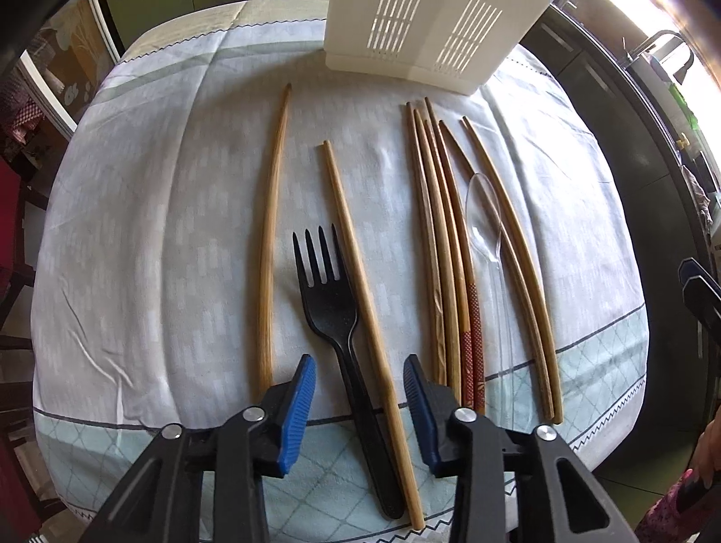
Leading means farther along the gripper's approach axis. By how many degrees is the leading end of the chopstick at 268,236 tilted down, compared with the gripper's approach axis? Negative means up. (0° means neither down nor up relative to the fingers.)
-68
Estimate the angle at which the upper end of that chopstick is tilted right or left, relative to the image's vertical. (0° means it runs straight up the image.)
Right by 4 degrees
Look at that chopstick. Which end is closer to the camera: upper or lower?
The lower end
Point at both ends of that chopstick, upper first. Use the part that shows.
290,83 and 267,392
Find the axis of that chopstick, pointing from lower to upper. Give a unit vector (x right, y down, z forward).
[-0.02, -0.98, 0.21]
